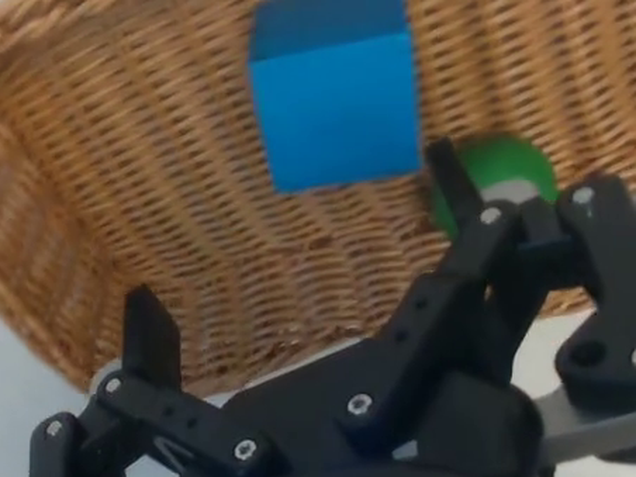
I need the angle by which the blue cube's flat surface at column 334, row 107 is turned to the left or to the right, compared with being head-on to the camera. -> 0°
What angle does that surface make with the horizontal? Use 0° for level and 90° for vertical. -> 5°
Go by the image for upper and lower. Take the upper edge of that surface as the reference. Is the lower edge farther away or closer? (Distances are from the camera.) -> farther away
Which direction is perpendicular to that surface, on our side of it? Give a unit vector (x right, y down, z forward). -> x=-0.01, y=0.64, z=-0.77
